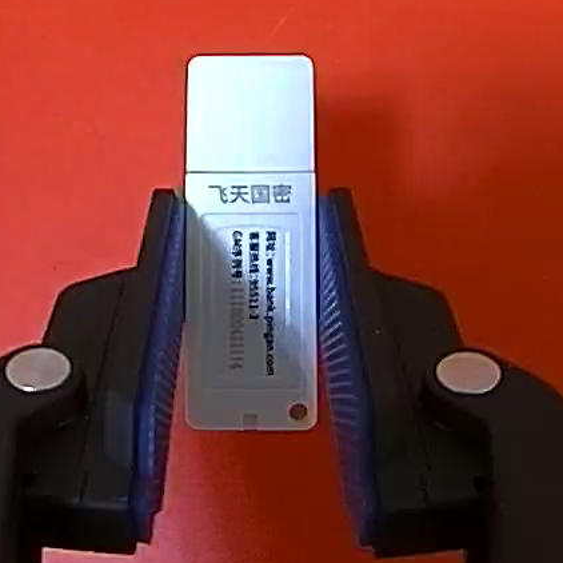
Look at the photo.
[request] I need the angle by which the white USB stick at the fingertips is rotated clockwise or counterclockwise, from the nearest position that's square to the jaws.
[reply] Counterclockwise by 1°
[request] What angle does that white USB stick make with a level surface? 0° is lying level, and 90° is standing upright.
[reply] 10°
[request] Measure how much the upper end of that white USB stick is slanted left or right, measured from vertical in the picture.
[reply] Left by 1°
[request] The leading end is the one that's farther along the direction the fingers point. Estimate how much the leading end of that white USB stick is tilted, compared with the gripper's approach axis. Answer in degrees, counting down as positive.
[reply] -56
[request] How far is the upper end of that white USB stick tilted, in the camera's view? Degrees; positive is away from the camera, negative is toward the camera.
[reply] 3
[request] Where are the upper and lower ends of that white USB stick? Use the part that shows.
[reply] (252,56) and (256,430)
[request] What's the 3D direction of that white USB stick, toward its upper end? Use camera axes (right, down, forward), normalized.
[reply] [-0.01, -1.00, 0.00]
